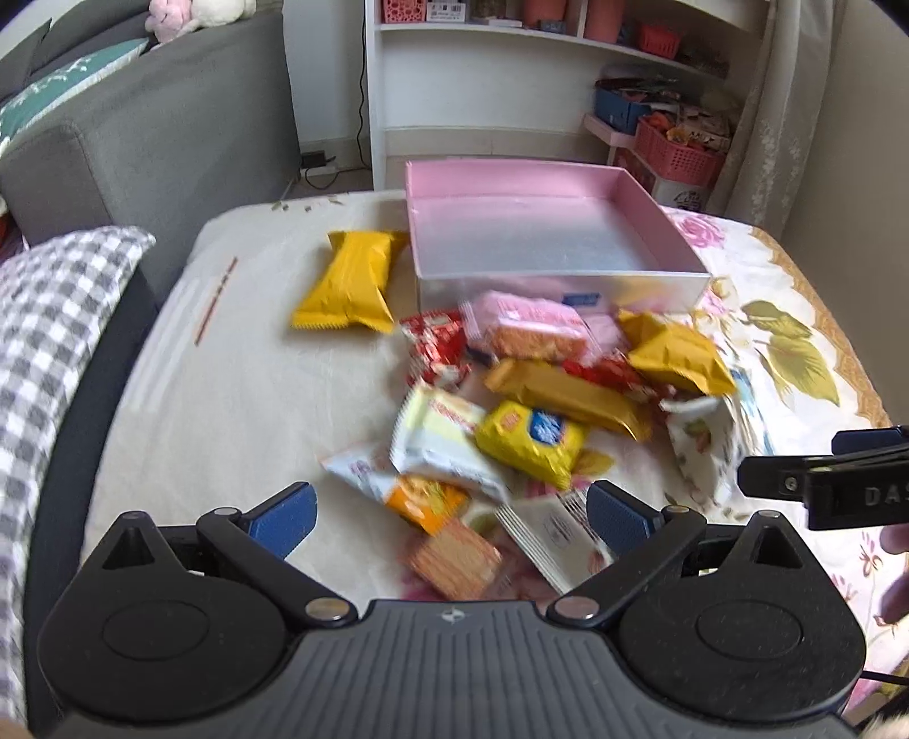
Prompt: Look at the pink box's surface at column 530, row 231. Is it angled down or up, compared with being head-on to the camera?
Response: up

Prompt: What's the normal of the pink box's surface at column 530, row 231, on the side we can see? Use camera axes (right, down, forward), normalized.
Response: x=0.03, y=-0.60, z=-0.80

